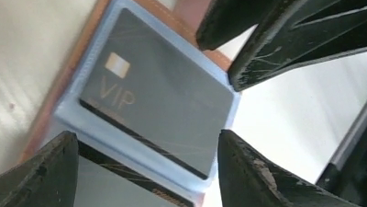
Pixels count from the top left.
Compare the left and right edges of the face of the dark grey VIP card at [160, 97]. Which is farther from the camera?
the right edge
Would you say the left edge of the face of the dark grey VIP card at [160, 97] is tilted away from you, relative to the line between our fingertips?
no
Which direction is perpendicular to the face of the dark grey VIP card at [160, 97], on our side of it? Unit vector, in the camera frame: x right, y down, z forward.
[0.63, -0.06, -0.77]
